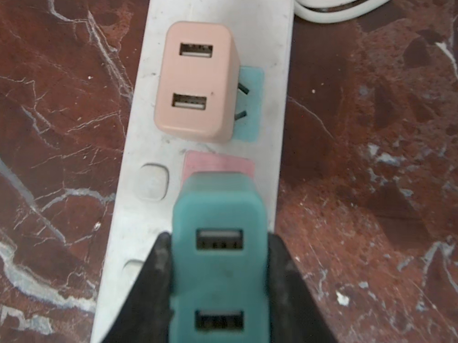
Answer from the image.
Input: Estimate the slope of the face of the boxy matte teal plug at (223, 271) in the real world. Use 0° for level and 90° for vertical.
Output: 7°.
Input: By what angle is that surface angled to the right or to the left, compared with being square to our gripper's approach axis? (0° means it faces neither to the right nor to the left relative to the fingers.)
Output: 2° to the left.
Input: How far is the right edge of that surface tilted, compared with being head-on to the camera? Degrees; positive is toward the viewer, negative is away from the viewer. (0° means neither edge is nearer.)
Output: 0
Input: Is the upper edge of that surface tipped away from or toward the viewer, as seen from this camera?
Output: Toward the viewer.
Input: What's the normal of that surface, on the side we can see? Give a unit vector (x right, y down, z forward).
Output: x=0.03, y=0.11, z=-0.99
